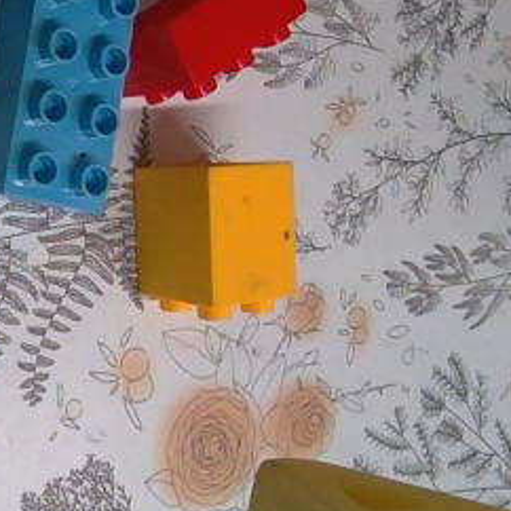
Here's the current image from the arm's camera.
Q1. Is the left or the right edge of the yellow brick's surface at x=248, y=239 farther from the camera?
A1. right

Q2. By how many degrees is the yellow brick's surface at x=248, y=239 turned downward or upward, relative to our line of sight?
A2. down by 6 degrees

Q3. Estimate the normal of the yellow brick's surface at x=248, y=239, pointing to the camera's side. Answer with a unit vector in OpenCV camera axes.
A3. [0.71, 0.09, -0.70]

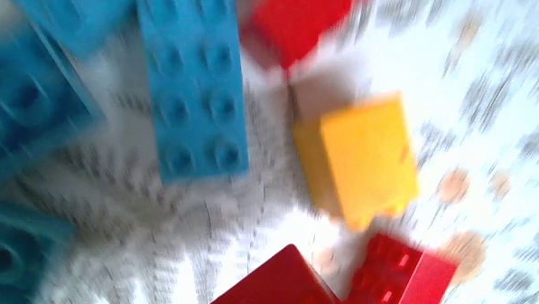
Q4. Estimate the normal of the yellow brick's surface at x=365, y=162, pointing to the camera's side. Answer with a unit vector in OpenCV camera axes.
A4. [0.23, 0.02, -0.97]

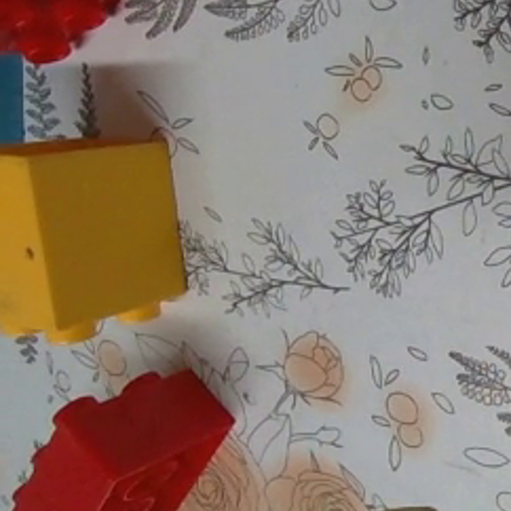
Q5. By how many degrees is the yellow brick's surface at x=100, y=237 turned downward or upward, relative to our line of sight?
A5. down by 5 degrees

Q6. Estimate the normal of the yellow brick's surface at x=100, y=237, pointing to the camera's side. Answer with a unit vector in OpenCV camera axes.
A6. [0.66, 0.09, -0.75]

